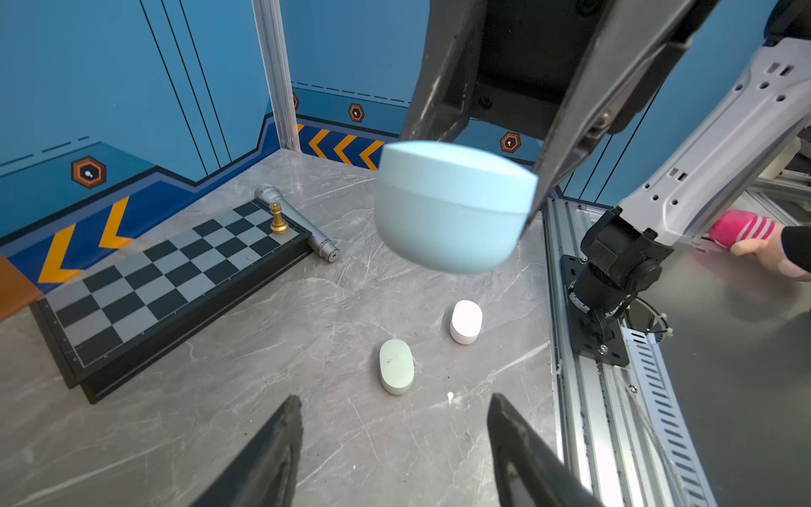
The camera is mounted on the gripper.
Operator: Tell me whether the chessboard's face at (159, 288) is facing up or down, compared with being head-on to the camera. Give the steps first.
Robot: Normal (right, down, forward): (0.09, -0.74, -0.67)
Result: Up
